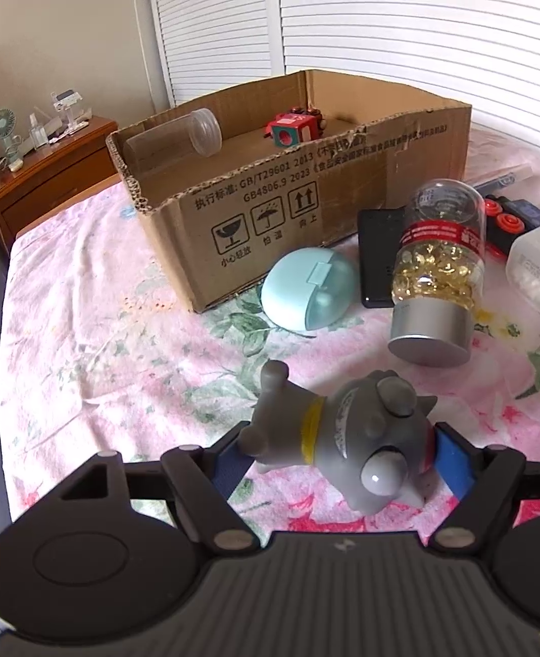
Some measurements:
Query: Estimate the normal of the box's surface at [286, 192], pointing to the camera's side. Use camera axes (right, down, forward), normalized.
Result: x=0.51, y=0.58, z=-0.64
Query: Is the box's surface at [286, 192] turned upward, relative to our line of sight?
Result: No
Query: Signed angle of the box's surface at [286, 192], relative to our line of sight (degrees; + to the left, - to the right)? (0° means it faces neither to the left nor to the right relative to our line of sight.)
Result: -34
